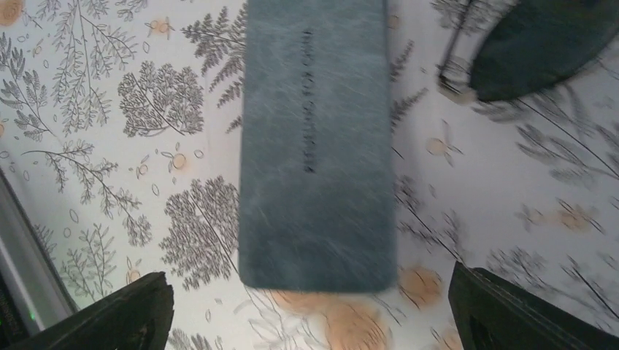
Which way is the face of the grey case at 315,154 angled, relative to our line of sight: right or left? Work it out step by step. Normal (right, down, forward): [-0.26, -0.17, -0.95]
Result: left
